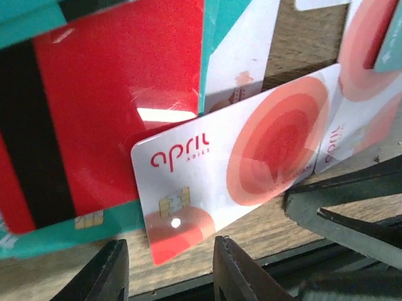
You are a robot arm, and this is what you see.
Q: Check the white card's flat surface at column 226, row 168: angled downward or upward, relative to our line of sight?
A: Down
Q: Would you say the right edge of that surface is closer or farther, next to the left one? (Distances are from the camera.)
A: Farther
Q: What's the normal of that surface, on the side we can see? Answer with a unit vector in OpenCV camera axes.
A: [0.58, 0.46, -0.68]
